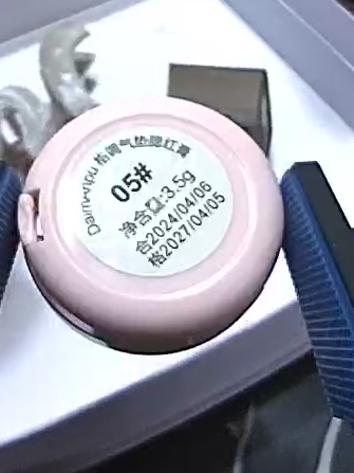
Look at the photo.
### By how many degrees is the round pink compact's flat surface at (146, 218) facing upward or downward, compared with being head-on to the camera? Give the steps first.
Normal (right, down, forward): (0.03, -0.33, -0.94)
Result: 21° up.

